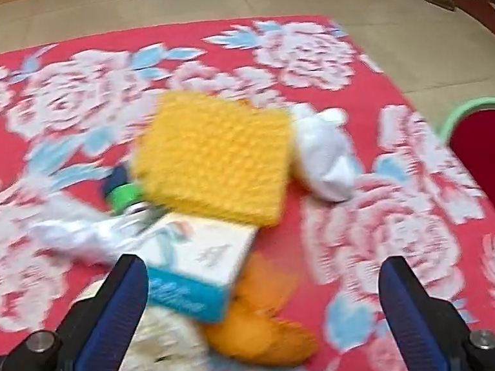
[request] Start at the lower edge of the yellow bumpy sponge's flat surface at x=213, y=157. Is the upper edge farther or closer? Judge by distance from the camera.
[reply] farther
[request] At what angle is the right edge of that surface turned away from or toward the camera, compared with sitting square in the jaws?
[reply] away from the camera by 11 degrees
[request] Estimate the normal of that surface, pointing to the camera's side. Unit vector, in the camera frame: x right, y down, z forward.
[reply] x=0.16, y=-0.40, z=-0.90
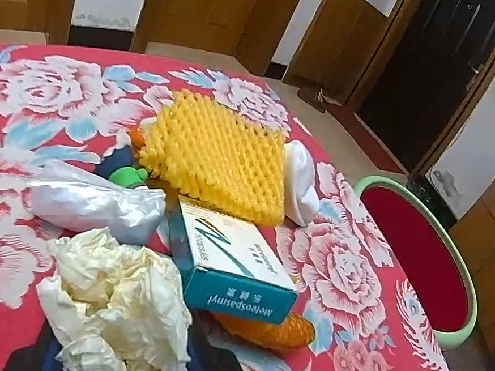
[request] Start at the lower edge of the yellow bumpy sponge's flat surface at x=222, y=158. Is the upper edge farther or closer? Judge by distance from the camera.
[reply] farther
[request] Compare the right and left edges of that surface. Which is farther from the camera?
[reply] the right edge
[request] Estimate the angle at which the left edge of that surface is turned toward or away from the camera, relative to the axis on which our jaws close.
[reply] toward the camera by 16 degrees
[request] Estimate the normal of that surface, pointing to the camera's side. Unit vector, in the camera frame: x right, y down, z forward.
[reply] x=0.56, y=-0.49, z=-0.67
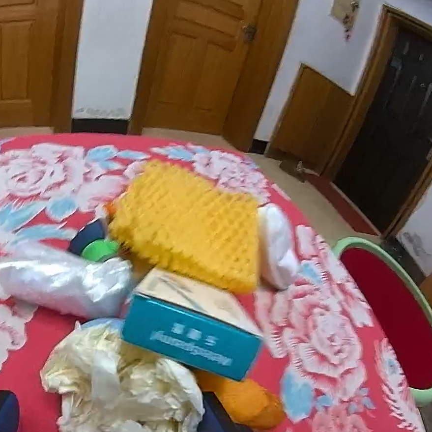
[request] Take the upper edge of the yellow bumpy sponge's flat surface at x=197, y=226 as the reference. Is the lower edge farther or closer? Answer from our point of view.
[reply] closer
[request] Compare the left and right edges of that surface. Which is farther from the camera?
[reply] the right edge
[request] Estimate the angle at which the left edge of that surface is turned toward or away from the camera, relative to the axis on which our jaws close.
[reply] toward the camera by 9 degrees
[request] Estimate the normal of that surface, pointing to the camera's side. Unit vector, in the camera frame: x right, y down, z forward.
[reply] x=0.45, y=-0.60, z=-0.66
